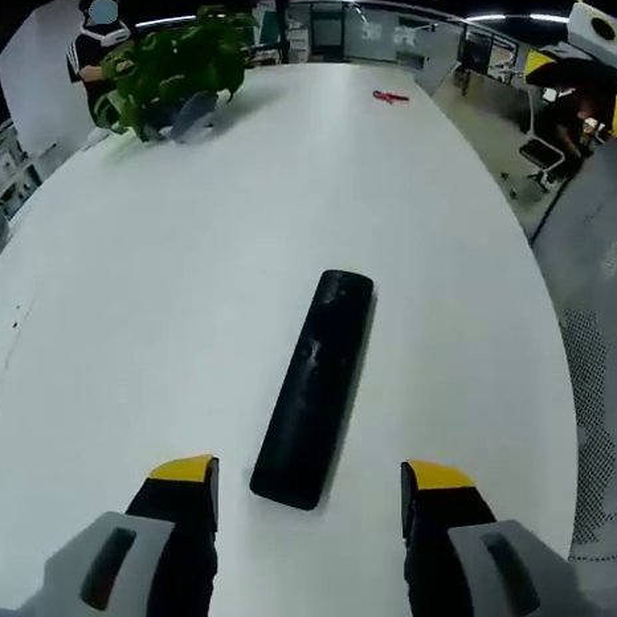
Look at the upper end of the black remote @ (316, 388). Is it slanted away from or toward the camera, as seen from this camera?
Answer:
Away from the camera
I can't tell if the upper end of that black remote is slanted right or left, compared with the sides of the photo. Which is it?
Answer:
Right
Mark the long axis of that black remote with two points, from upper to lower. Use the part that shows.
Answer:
(350, 272) and (279, 502)
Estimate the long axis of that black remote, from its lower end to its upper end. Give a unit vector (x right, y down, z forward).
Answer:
x=0.30, y=-0.82, z=0.49
